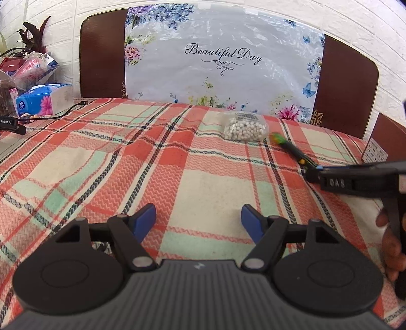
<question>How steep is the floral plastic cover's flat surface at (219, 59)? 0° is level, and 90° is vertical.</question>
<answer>86 degrees.</answer>
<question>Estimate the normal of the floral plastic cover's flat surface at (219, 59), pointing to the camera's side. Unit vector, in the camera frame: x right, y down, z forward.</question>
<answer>(-0.12, 0.52, -0.85)</answer>
